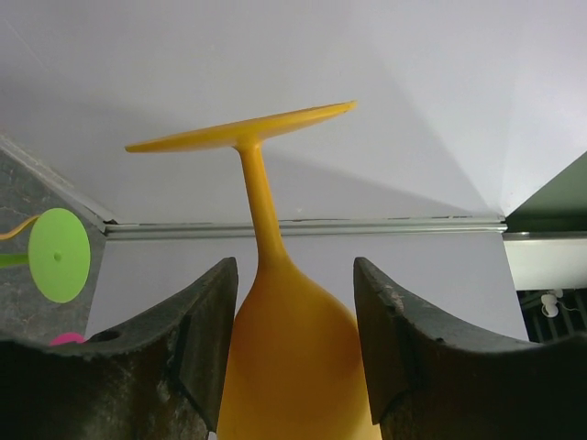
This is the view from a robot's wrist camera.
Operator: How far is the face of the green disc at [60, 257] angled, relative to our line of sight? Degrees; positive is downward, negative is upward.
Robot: -6
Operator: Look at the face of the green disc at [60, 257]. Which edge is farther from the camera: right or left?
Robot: right
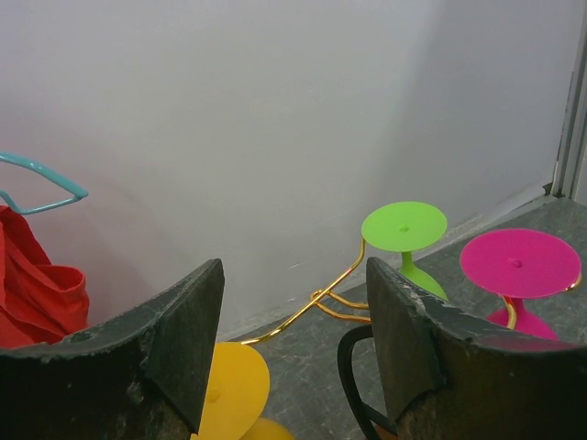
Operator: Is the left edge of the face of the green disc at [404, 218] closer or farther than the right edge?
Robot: farther
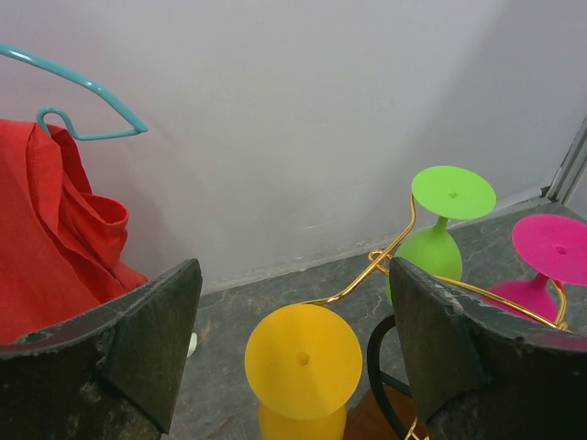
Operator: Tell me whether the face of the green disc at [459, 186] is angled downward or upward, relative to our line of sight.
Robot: up
